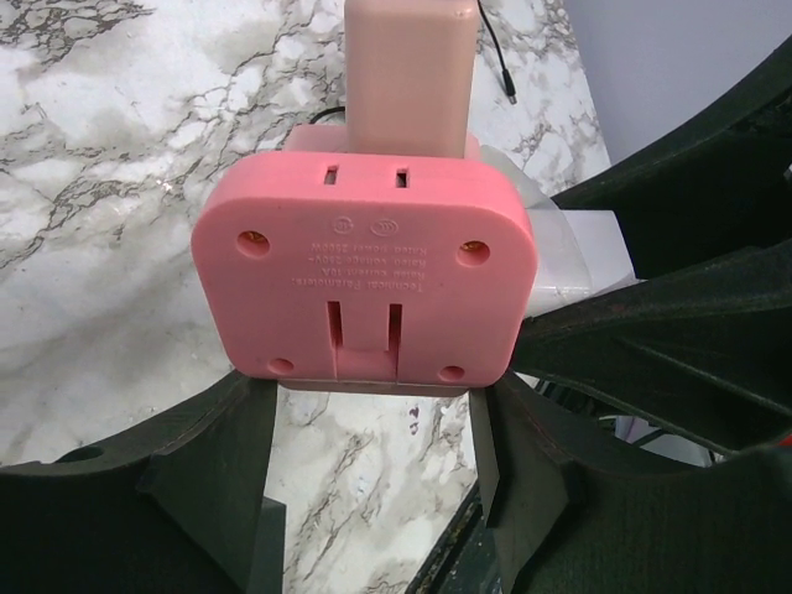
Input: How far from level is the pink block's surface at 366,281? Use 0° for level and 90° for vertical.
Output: 65°
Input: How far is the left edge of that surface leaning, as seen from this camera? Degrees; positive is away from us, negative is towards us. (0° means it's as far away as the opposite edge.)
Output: 5
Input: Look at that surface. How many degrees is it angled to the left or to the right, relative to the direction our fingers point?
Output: To the left by 1°
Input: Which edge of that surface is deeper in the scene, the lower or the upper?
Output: The lower edge
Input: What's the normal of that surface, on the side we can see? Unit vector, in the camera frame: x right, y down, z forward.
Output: x=-0.02, y=0.69, z=-0.72
